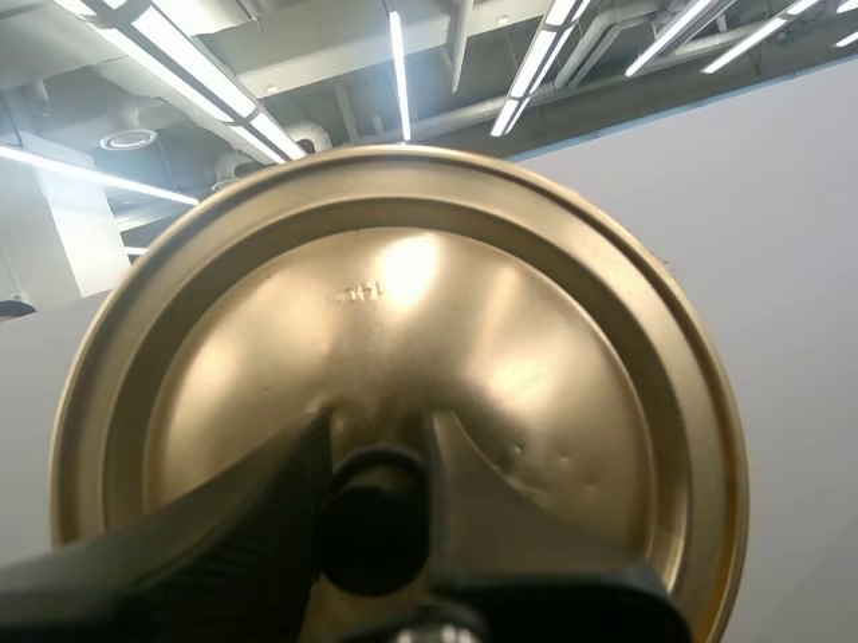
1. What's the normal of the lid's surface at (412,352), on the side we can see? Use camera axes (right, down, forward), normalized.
x=-0.01, y=-0.06, z=-1.00
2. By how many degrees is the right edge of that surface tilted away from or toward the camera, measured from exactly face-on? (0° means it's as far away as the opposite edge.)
Toward by 2 degrees.
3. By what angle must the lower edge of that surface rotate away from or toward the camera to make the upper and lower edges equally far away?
0 degrees.
